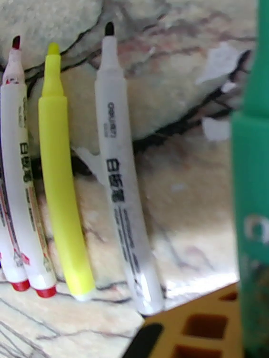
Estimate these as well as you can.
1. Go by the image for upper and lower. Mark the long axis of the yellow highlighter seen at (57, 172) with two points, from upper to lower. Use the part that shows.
(56, 42) and (85, 299)
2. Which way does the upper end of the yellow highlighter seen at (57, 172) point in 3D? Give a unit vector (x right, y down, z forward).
(-0.09, -0.99, -0.14)
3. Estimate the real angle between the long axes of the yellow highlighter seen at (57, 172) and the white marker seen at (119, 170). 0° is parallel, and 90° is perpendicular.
3°
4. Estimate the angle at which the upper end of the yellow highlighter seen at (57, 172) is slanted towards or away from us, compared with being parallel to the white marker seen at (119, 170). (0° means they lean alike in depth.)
Towards by 2°
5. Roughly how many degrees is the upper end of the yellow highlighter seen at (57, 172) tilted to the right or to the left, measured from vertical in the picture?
Left by 7°
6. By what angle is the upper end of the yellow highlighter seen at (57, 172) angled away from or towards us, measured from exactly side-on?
Towards by 7°
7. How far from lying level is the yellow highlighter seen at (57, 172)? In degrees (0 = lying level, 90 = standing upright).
1°
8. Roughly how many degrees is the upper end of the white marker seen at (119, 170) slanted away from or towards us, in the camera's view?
Towards by 6°
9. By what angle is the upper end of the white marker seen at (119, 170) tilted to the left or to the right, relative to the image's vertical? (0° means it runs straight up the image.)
Left by 9°
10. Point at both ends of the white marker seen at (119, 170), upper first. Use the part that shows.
(110, 22) and (154, 313)
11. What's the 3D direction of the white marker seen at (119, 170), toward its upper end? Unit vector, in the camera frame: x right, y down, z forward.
(-0.15, -0.98, -0.12)
